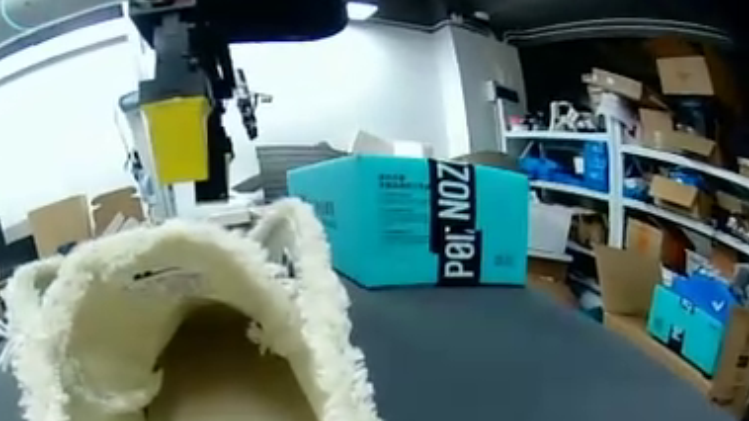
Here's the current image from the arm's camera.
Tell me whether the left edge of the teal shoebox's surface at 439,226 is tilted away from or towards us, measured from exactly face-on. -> Towards us.
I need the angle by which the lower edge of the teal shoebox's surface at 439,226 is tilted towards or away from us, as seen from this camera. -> Away from us by 7°.
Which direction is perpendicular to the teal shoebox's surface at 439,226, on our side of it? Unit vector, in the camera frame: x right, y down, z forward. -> x=0.38, y=0.06, z=-0.92
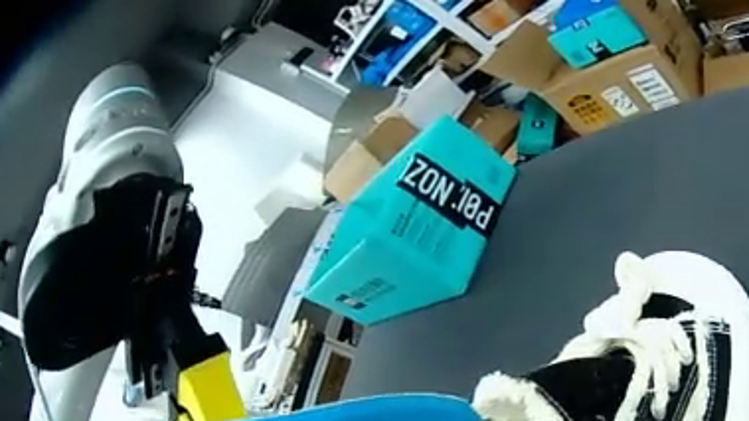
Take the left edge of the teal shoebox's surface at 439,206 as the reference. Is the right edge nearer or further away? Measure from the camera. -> Further away.
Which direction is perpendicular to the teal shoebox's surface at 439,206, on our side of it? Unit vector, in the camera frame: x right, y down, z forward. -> x=0.38, y=-0.33, z=-0.86
